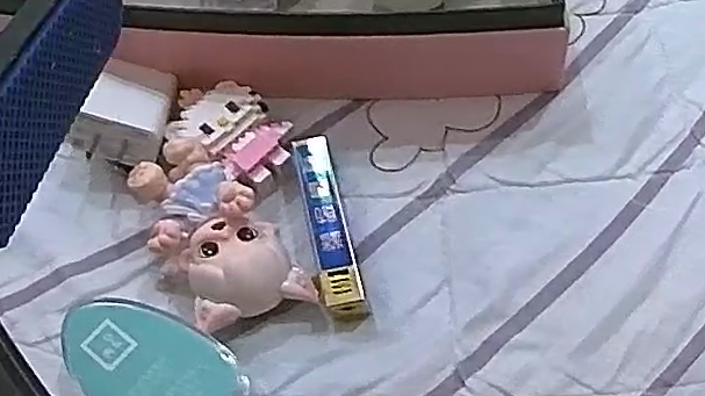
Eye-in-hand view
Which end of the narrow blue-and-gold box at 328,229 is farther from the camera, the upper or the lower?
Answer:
The upper end.
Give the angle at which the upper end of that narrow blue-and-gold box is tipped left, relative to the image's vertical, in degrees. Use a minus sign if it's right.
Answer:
13
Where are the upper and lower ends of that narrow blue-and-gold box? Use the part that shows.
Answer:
308,137 and 350,319
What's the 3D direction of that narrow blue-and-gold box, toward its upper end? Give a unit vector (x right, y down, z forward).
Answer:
x=-0.20, y=-0.87, z=0.46
